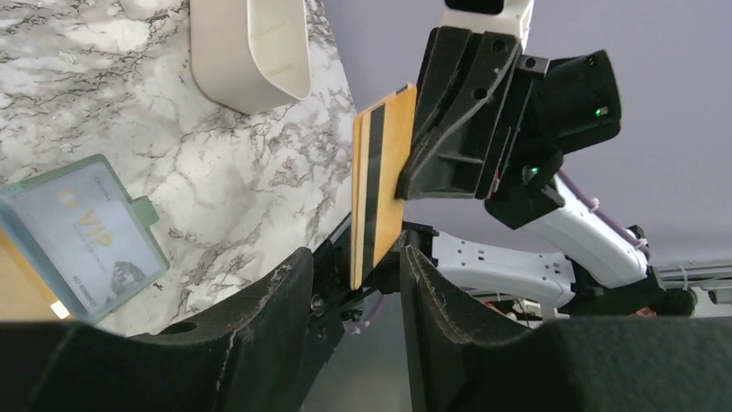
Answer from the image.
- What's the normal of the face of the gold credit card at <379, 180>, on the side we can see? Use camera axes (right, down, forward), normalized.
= x=0.86, y=0.27, z=-0.44
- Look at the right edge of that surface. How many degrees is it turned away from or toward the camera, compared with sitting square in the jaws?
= away by 60°
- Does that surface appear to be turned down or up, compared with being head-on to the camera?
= down
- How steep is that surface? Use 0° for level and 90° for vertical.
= 25°
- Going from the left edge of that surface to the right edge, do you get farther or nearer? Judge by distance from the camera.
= farther
